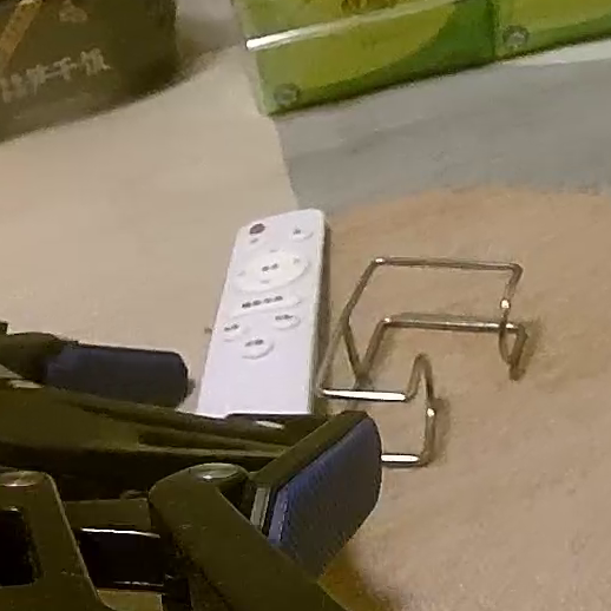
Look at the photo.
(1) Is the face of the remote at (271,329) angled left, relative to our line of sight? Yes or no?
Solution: yes
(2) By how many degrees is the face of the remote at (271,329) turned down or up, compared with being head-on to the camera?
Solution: up by 55°
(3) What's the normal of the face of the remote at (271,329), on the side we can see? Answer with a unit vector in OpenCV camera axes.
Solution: x=-0.25, y=-0.80, z=-0.54
